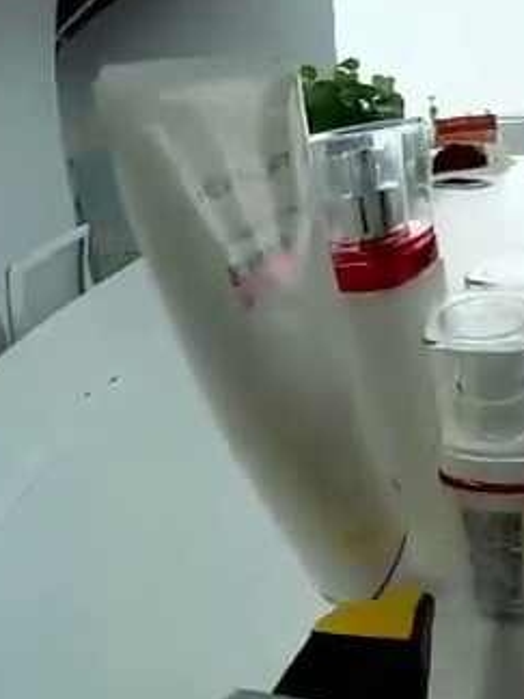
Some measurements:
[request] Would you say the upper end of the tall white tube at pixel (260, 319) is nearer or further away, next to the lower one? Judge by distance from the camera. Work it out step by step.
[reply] Ends: upper (206, 32); lower (375, 593)
Axis, lower to upper (right, down, forward): (-0.32, -0.88, -0.34)
Result: Nearer
